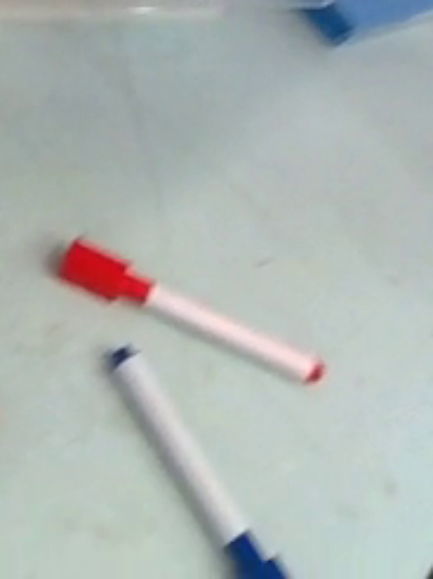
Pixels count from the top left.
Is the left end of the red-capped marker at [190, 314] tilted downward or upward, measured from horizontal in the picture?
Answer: up
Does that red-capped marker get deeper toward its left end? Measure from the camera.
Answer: no
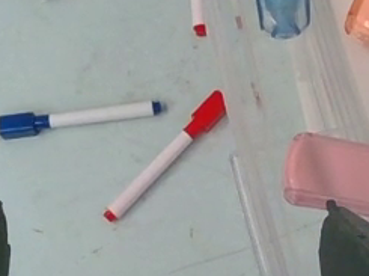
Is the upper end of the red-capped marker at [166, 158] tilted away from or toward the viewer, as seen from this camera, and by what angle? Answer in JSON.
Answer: {"direction": "away", "degrees": 7}
